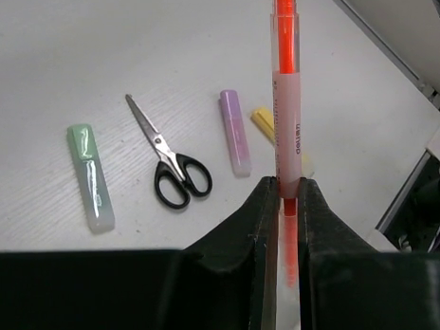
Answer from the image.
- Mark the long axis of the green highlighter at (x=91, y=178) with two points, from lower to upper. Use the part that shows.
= (x=104, y=232) and (x=77, y=124)
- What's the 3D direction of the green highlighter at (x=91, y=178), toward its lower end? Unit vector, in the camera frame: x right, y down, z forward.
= [0.30, 0.93, -0.22]
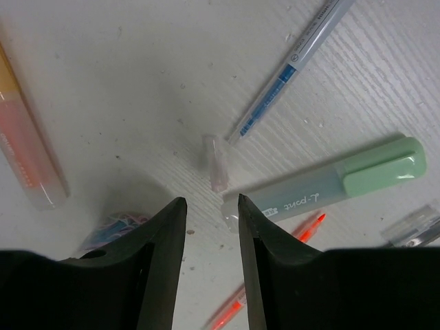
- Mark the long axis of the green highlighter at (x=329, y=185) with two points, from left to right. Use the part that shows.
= (x=249, y=210) and (x=426, y=155)
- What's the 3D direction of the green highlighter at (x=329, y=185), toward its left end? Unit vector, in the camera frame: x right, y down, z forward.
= [-0.89, 0.34, 0.32]
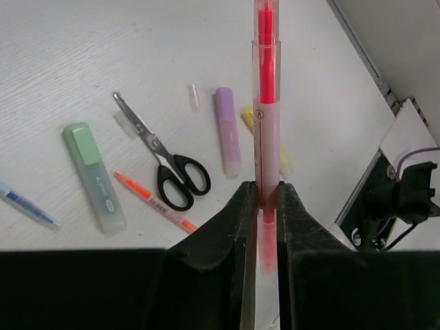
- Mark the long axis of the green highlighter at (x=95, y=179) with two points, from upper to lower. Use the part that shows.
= (x=72, y=124) and (x=117, y=232)
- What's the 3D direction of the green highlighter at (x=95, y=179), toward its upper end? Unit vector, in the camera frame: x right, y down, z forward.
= [-0.35, -0.93, -0.10]
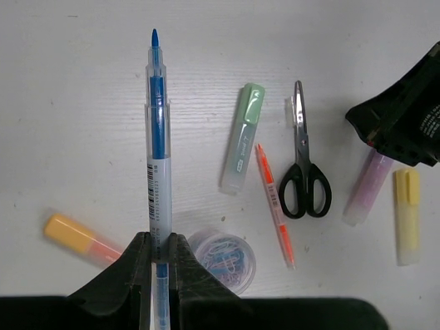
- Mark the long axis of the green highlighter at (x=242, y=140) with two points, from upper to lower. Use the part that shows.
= (x=255, y=83) and (x=230, y=194)
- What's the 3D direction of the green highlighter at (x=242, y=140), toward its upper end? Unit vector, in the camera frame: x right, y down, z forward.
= [0.22, -0.96, 0.16]
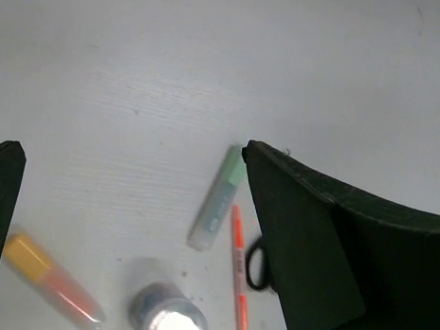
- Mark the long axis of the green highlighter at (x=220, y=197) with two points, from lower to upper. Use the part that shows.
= (x=197, y=250) and (x=243, y=147)
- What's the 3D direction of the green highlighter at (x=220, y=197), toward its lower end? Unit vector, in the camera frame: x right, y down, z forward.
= [-0.41, 0.89, -0.19]
